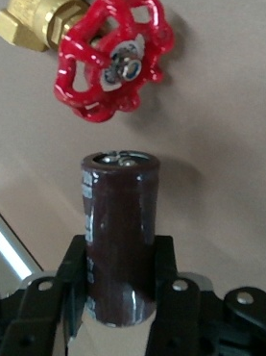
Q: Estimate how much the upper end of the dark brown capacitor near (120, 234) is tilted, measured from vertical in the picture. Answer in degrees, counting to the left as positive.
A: 1
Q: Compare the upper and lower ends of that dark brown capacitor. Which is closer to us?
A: upper
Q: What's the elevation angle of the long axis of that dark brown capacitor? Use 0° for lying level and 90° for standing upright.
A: 8°
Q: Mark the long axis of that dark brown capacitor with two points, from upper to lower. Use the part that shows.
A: (119, 151) and (121, 326)
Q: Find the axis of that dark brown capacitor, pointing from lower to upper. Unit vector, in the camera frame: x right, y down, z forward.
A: [-0.01, -0.97, -0.26]
